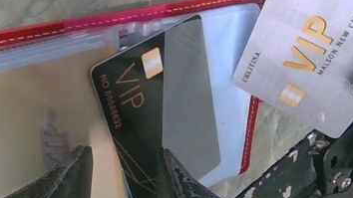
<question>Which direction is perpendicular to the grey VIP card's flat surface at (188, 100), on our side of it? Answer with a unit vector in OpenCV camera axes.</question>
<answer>(0.65, 0.33, -0.69)</answer>
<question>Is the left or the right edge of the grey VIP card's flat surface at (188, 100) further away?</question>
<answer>right</answer>
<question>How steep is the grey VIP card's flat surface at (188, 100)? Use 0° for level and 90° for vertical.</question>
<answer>5°</answer>
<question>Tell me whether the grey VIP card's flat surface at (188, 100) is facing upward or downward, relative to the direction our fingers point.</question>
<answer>up</answer>
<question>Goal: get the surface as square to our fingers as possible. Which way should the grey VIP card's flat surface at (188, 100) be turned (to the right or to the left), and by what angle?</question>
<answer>turn it left by 39°</answer>
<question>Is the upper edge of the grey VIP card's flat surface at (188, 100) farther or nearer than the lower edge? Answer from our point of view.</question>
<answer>nearer</answer>
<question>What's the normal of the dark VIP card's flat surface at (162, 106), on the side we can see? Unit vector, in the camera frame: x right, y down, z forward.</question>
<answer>(0.63, 0.34, -0.70)</answer>
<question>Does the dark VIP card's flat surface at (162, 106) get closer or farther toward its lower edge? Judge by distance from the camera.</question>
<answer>farther</answer>
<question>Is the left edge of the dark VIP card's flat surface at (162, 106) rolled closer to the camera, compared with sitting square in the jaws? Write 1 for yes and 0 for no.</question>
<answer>1</answer>
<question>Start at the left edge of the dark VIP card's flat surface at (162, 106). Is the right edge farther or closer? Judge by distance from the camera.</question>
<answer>farther</answer>
